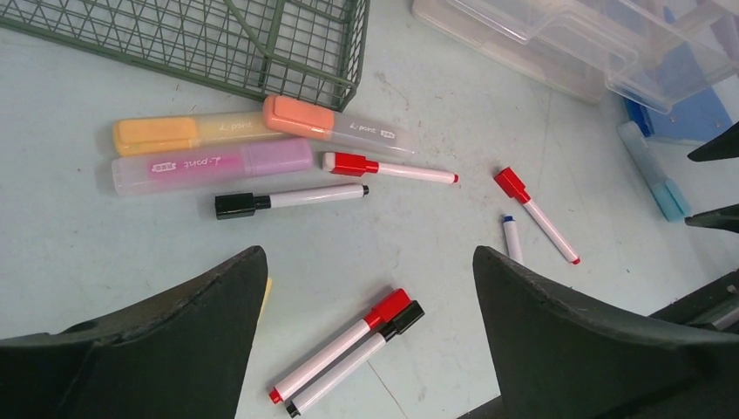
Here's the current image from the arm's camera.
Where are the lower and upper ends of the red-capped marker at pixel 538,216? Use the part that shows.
578,263 and 500,171
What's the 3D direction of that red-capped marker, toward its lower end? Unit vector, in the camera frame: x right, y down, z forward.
x=0.66, y=0.75, z=0.05
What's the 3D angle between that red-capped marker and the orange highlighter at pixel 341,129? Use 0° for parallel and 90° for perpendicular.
49°.
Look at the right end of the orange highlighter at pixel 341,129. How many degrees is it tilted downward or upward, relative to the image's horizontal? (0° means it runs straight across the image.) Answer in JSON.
{"direction": "down", "degrees": 13}
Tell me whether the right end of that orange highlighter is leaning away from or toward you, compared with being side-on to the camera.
Away.
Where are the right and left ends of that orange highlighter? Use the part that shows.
417,146 and 262,110
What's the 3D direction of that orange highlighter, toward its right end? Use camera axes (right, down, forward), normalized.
x=0.84, y=0.10, z=0.53
